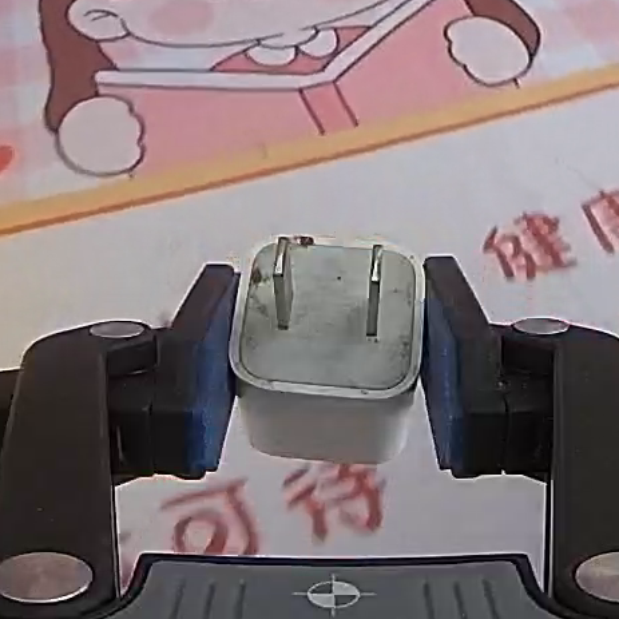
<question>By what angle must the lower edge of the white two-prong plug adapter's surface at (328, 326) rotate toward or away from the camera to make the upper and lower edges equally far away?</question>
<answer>turn it away from the camera by 26 degrees</answer>
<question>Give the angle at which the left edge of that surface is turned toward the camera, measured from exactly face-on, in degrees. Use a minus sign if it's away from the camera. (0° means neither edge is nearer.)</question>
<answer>-2</answer>
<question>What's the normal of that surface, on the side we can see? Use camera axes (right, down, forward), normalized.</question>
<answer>x=-0.05, y=-0.45, z=-0.89</answer>
